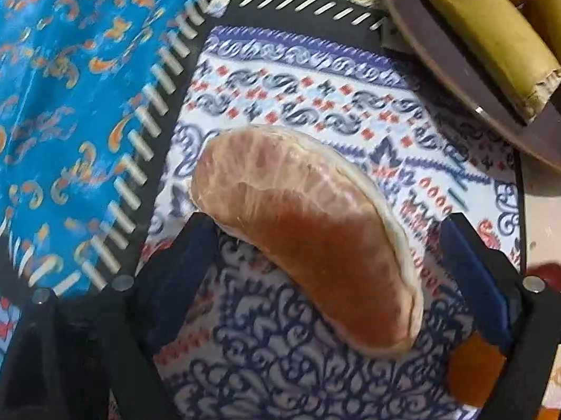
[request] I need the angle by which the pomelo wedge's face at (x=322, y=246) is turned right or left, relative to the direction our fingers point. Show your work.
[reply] Normal (right, down, forward): (-0.36, 0.18, -0.91)
Fingers: (0.13, -0.49, 0.86)
Result: 14° left
